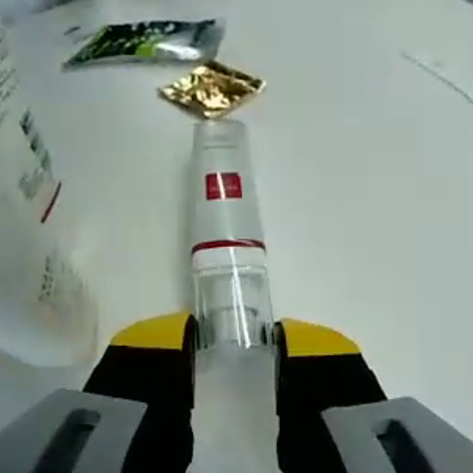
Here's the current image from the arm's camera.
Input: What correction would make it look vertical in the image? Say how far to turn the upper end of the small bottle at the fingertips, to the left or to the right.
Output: turn it 4° right
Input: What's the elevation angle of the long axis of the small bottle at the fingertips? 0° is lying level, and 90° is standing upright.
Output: 2°
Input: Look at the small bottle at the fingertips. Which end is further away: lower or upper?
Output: upper
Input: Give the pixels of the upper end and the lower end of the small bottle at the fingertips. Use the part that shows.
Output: x=218, y=120 and x=235, y=349
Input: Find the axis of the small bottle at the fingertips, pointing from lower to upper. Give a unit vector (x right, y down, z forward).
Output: x=-0.08, y=-0.81, z=0.58
